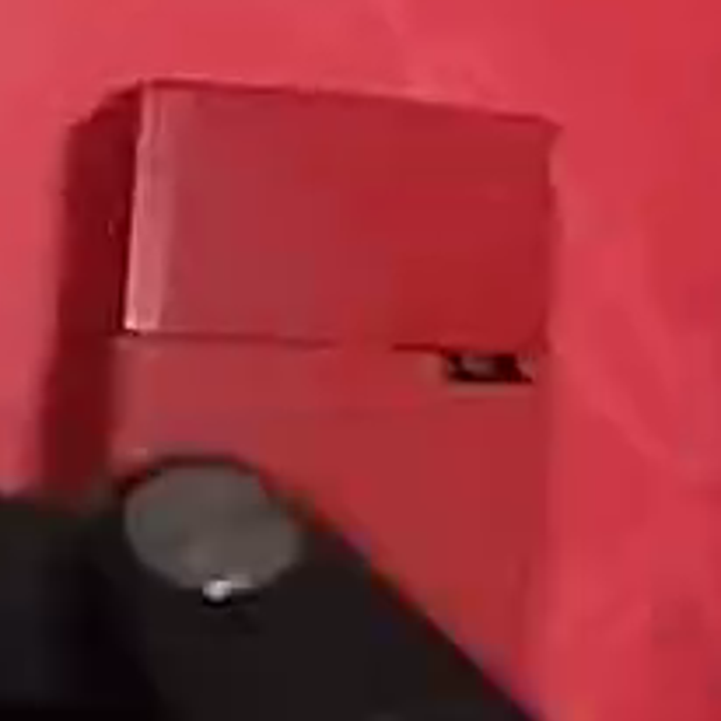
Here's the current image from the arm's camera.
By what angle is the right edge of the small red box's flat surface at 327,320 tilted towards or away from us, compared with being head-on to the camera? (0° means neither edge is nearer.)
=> Away by 30 degrees.
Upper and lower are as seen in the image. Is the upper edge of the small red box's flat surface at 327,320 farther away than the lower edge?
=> Yes.
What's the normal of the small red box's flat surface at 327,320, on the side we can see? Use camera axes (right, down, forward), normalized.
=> [0.52, -0.11, -0.85]
